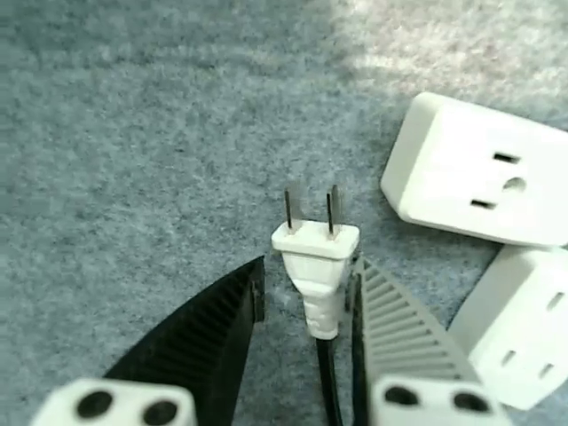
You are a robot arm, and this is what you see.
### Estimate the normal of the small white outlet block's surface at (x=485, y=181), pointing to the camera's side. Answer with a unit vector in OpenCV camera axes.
x=-0.03, y=0.38, z=-0.93

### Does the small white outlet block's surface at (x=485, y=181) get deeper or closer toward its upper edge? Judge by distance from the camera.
Closer

